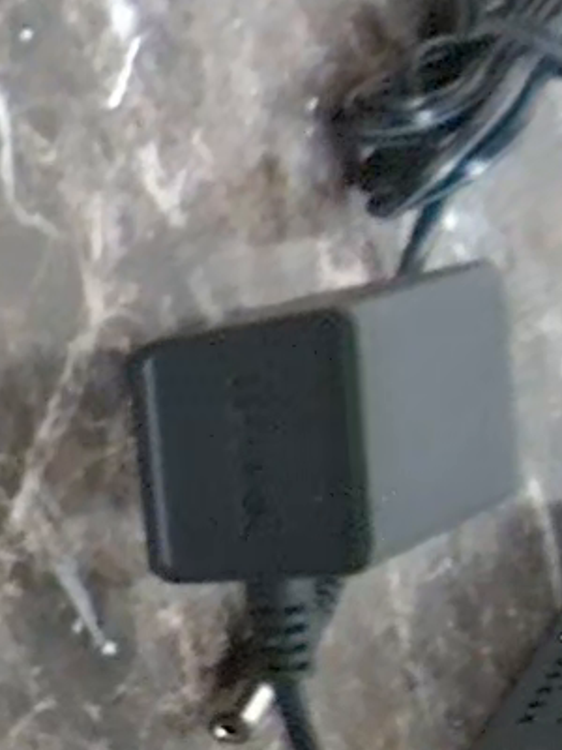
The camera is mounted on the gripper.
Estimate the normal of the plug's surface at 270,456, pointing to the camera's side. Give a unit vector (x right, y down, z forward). x=-0.31, y=0.03, z=-0.95
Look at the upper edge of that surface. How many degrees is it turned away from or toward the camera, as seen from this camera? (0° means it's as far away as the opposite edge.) Toward by 4°.
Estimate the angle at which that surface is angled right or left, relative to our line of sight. Left by 18°.
